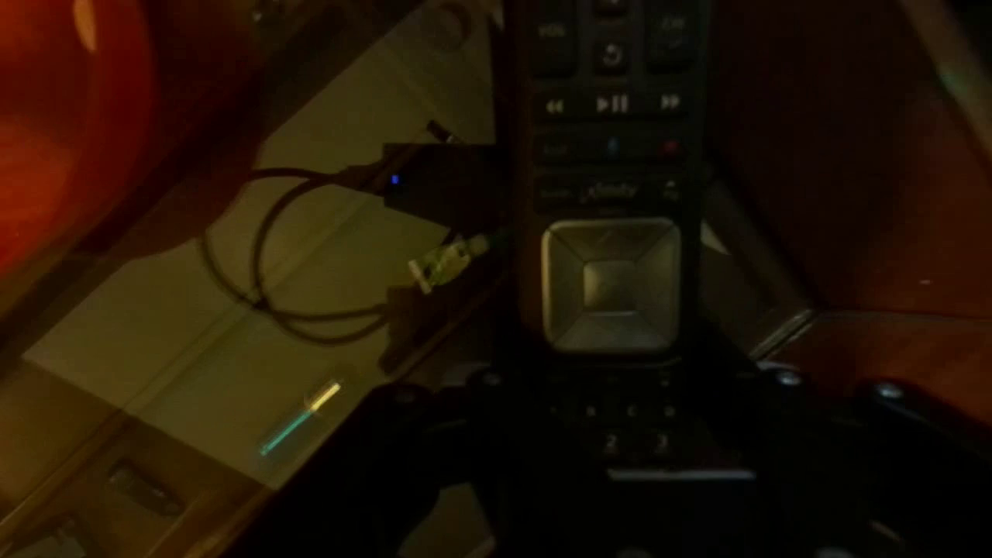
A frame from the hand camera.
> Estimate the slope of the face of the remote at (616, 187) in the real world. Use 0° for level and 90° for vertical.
7 degrees
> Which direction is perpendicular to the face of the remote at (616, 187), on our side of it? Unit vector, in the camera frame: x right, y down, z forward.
(-0.05, 0.19, -0.98)
